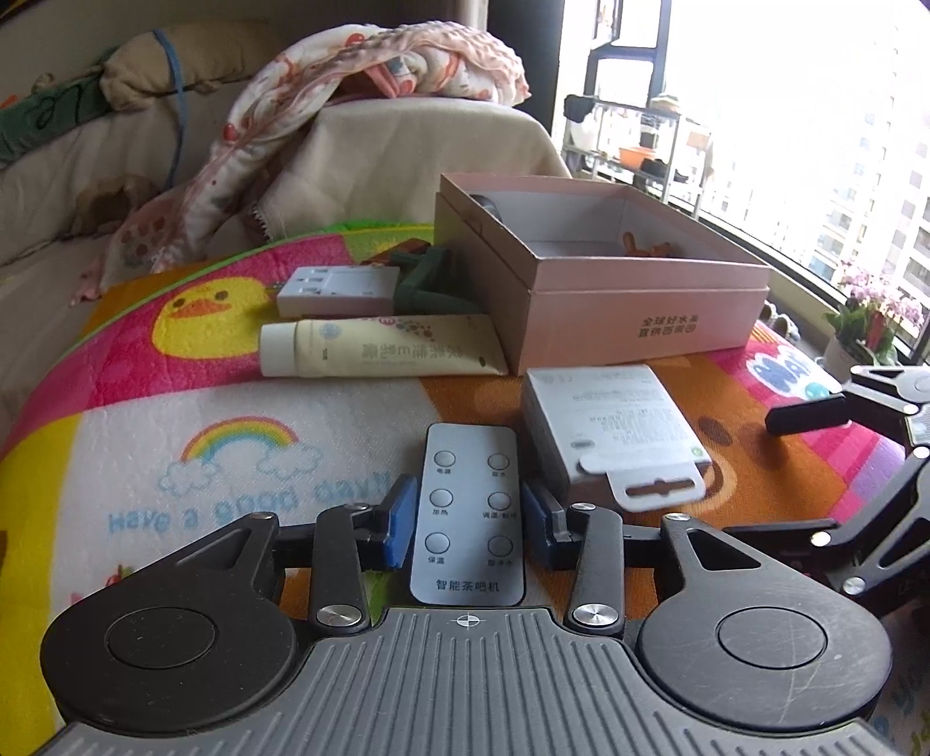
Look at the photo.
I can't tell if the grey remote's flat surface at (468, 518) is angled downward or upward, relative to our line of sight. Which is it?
up
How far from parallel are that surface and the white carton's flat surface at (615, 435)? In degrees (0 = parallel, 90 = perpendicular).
6 degrees
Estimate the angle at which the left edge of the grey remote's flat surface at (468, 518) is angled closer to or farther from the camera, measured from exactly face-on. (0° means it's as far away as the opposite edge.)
2 degrees closer
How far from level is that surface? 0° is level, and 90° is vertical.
7 degrees
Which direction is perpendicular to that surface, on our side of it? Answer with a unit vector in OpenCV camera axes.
[0.02, -0.73, -0.68]
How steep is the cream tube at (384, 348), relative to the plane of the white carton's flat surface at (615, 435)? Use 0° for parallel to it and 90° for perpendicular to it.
6 degrees
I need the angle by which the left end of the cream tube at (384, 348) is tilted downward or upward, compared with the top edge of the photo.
2 degrees down
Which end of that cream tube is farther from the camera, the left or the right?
right
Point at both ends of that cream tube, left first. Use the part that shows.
(261, 354) and (507, 344)
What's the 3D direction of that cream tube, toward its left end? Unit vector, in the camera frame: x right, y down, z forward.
[-0.95, 0.05, -0.31]
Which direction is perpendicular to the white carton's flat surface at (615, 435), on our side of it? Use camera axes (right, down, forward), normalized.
[0.04, -0.80, -0.60]
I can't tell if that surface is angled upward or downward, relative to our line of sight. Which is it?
up
